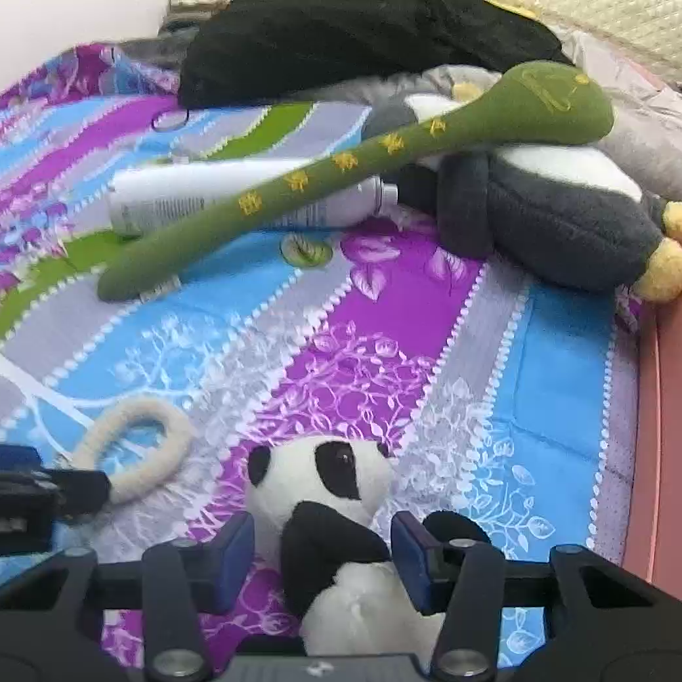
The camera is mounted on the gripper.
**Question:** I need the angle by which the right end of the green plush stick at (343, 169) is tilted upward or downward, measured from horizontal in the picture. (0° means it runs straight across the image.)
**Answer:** up by 22 deg

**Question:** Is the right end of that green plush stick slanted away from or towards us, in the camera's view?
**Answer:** away

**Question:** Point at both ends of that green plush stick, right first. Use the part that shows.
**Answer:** (605, 89) and (97, 293)

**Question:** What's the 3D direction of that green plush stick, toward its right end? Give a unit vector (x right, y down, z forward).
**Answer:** x=0.90, y=-0.44, z=0.08

